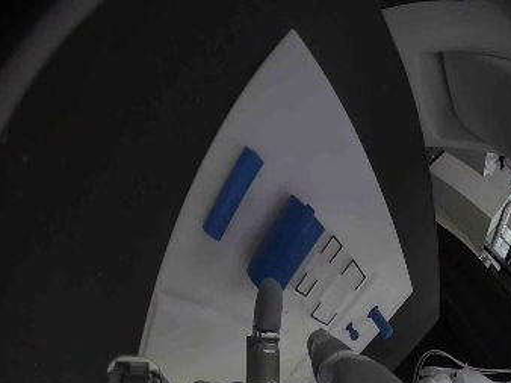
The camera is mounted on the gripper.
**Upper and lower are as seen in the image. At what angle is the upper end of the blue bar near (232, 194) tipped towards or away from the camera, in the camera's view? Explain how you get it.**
Ends: upper (255, 153); lower (211, 235)
Axis, lower to upper (right, down, forward): x=0.57, y=-0.82, z=-0.03
Result: 6° towards the camera

